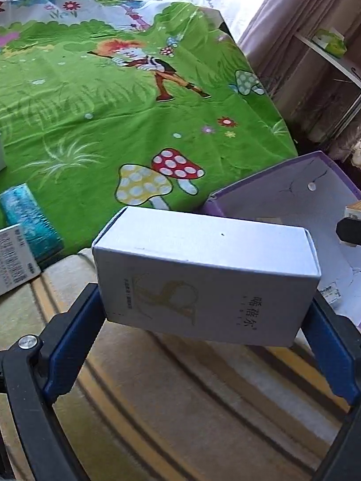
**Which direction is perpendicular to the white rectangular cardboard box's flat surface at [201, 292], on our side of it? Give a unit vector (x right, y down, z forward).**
(-0.17, 0.52, -0.84)

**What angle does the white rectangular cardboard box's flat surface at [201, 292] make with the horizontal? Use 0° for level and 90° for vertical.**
67 deg

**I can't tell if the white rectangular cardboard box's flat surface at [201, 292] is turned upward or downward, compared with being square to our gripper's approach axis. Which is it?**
down

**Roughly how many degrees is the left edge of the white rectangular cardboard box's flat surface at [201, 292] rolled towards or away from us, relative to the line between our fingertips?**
7 deg away

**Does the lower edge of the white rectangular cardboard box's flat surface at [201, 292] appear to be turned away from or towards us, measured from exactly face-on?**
away

